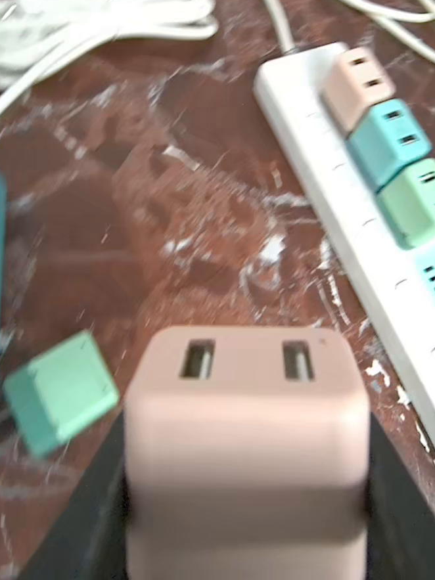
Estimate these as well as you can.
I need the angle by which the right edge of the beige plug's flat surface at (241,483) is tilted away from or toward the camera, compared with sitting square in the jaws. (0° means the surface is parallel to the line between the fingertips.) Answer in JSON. {"direction": "none", "degrees": 0}
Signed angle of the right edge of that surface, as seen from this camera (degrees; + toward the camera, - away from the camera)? 1
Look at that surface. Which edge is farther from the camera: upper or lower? Lower.
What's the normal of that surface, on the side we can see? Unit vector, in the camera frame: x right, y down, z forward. x=-0.07, y=0.38, z=-0.92
